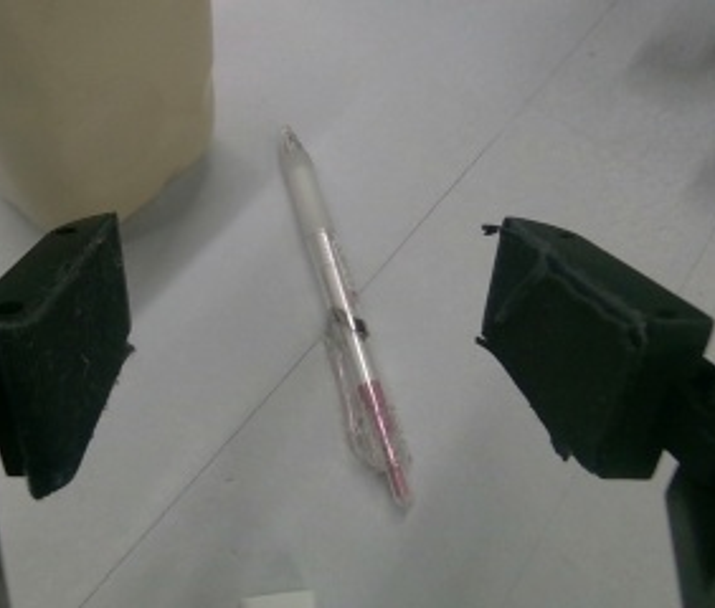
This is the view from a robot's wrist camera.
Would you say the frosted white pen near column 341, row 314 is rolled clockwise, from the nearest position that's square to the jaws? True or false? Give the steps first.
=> Ends: upper column 288, row 126; lower column 396, row 508
Axis, lower to upper (right, down, forward): (-0.26, -0.89, 0.36)
Fingers: (-0.15, -0.30, 0.94)
Result: False.
